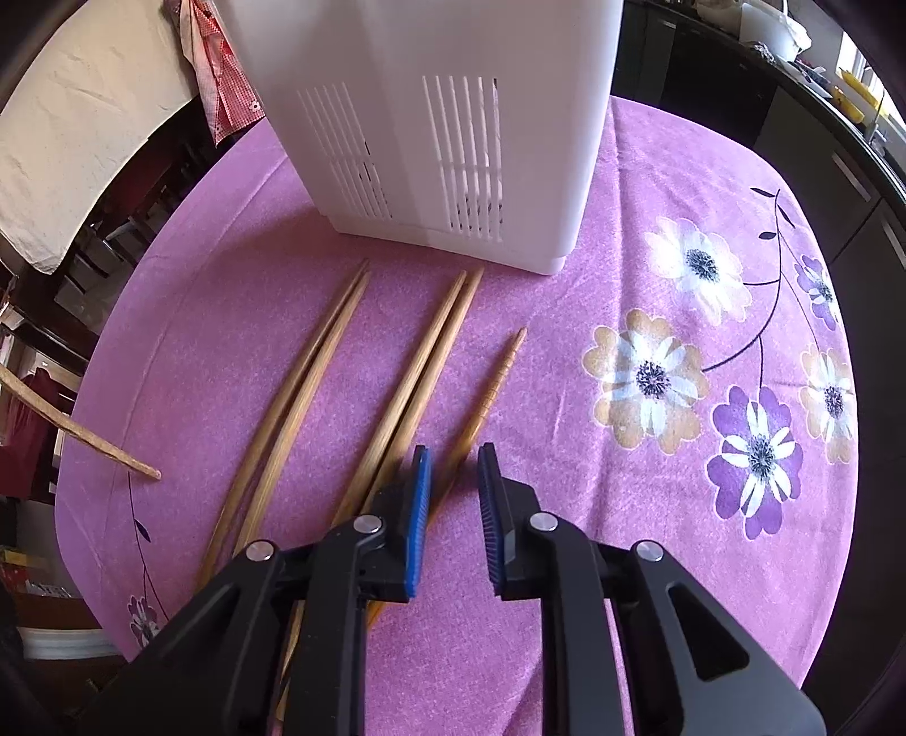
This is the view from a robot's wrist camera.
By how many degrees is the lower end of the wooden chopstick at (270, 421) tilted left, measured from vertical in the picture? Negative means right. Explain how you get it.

Ends: lower (199, 592); upper (367, 261)
Result: 27

